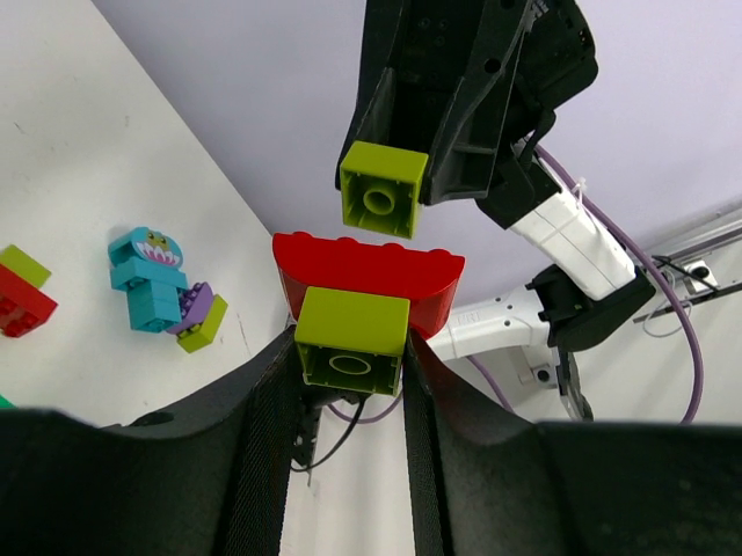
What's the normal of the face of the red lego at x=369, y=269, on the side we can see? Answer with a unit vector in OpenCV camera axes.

[0.03, -0.52, -0.85]

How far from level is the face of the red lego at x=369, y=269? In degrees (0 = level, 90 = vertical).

62°

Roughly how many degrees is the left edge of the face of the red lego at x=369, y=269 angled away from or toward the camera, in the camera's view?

2° toward

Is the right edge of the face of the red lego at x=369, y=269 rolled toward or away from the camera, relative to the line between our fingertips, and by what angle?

1° away

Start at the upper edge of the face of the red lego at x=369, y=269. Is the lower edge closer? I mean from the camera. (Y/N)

Y

